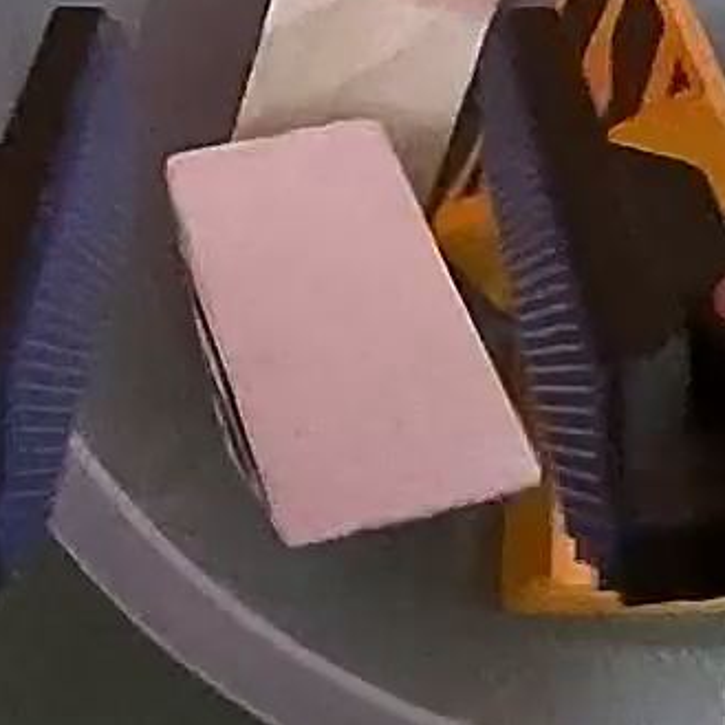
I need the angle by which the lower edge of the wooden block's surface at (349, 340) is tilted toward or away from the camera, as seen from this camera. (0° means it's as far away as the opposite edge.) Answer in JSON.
{"direction": "toward", "degrees": 28}
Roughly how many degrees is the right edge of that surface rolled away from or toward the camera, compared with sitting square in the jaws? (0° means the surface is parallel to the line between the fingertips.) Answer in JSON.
{"direction": "away", "degrees": 2}
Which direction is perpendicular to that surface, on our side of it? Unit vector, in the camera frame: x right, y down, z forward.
[0.07, -0.46, -0.89]
